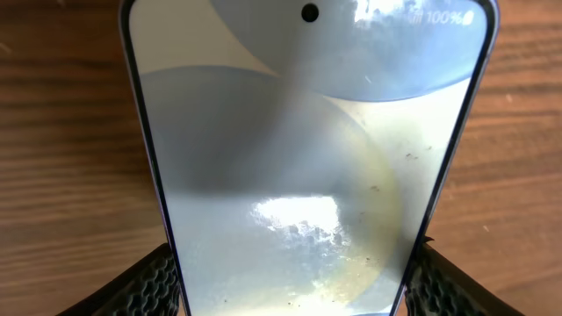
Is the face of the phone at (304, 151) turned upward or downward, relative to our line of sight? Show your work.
Normal (right, down, forward): (-0.01, 0.45, -0.89)
Result: Down
